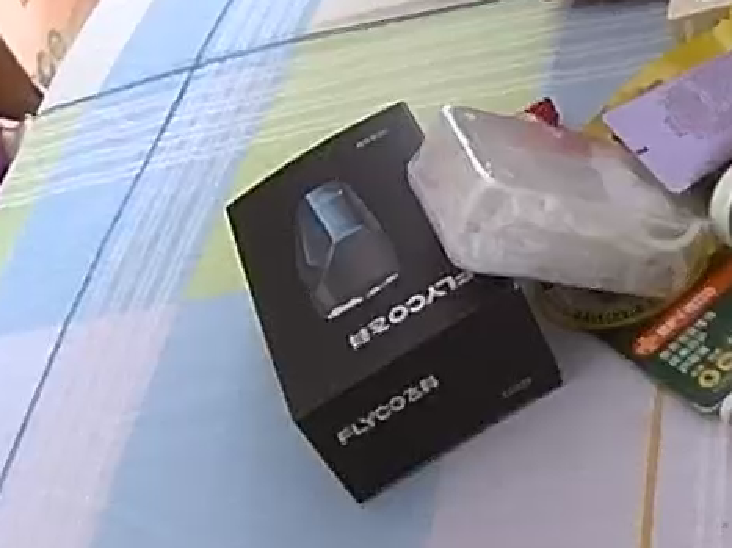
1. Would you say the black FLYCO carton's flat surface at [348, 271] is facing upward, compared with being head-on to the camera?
Yes.
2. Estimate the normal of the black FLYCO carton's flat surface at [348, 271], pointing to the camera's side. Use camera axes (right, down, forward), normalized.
(-0.44, -0.66, -0.61)
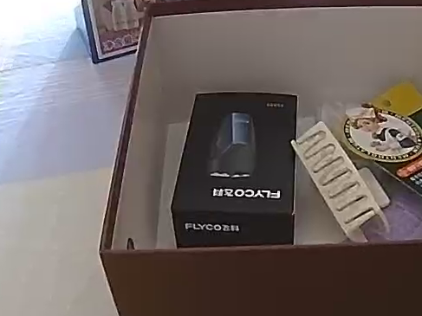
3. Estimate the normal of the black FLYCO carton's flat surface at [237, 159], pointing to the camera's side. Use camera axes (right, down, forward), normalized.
(-0.07, -0.74, -0.67)
